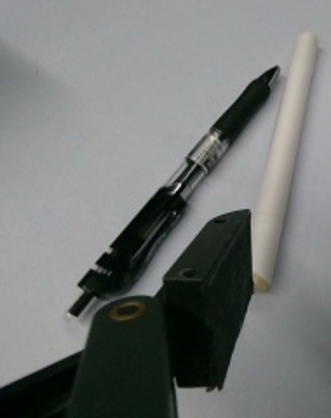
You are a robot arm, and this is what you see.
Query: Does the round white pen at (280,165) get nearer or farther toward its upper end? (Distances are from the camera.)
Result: farther
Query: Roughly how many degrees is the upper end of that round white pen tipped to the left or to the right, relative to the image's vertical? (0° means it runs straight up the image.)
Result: right by 12 degrees
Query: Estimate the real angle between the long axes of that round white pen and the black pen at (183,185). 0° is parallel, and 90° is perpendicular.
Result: 20 degrees
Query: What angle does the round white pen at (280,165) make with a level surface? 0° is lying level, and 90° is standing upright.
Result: 1 degree
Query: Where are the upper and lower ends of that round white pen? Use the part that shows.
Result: (308,31) and (255,291)
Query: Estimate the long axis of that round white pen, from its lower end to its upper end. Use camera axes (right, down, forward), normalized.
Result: (0.29, -0.86, 0.42)
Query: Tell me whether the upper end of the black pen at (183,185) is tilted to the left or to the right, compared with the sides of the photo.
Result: right
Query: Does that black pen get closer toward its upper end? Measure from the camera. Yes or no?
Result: no
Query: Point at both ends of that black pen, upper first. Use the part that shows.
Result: (276,66) and (79,320)
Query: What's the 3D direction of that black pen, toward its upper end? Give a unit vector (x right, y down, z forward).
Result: (0.57, -0.79, 0.24)
